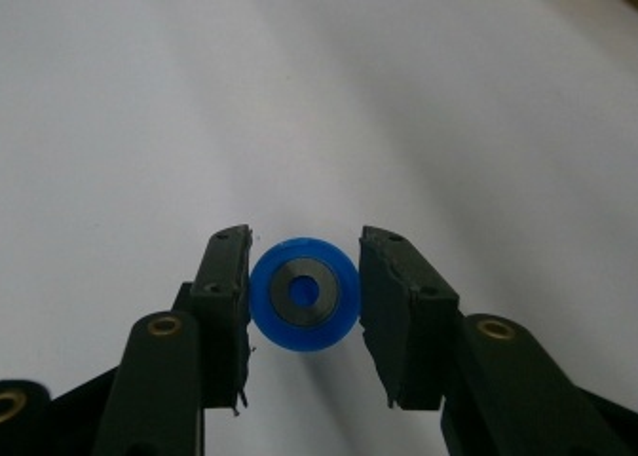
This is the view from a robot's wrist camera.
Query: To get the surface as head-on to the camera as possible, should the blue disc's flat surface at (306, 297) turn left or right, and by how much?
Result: Turn it 3 deg left.
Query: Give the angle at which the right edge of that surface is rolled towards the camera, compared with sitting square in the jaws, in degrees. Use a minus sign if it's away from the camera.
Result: 4
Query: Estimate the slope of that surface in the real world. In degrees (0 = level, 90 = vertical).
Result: 16 deg.
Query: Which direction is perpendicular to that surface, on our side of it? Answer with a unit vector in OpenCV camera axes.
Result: (0.07, -0.12, -0.99)
